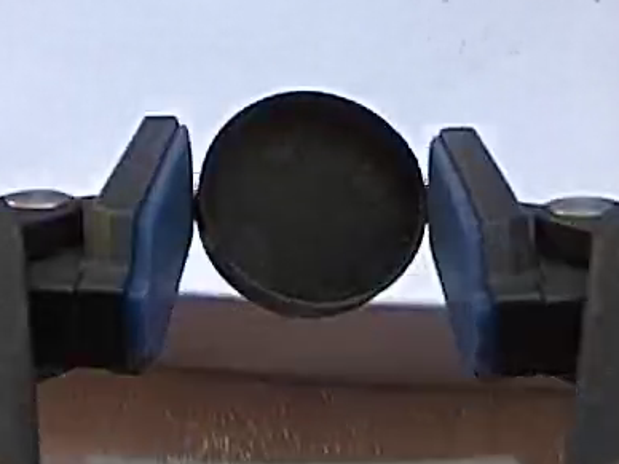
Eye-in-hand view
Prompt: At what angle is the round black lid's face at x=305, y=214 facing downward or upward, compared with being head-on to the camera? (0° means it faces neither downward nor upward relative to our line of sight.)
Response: 6 degrees up.

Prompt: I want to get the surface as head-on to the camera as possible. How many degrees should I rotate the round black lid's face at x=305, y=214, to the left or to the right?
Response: Turn it 3 degrees right.

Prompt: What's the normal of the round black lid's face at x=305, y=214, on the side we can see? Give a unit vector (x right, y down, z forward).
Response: (-0.05, -0.09, -0.99)

